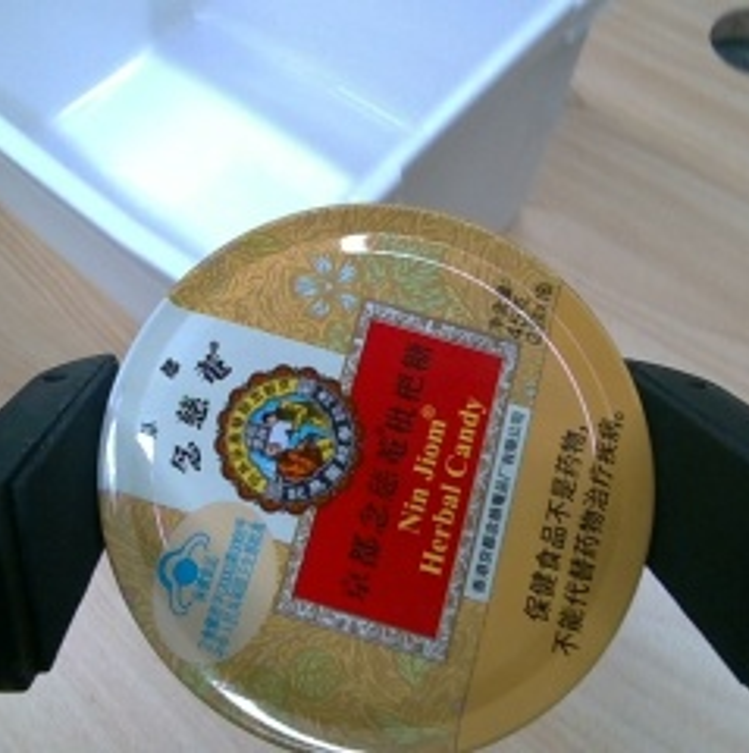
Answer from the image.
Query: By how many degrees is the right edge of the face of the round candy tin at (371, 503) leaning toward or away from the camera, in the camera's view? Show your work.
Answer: Normal (right, down, forward): (0.10, -0.16, -0.98)
Result: Away by 5 degrees
